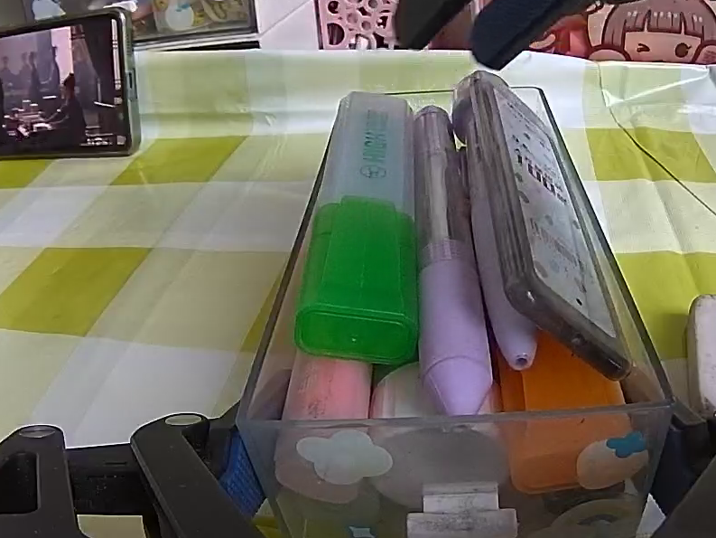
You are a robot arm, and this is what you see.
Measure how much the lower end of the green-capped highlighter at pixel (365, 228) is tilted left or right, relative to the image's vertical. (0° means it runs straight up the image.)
Left by 5 degrees
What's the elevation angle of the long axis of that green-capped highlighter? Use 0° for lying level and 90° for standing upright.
1 degree
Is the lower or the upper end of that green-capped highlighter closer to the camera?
The lower end
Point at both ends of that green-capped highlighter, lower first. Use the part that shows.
(355, 362) and (378, 94)
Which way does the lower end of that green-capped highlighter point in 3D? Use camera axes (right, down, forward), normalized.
(-0.05, 0.57, -0.82)
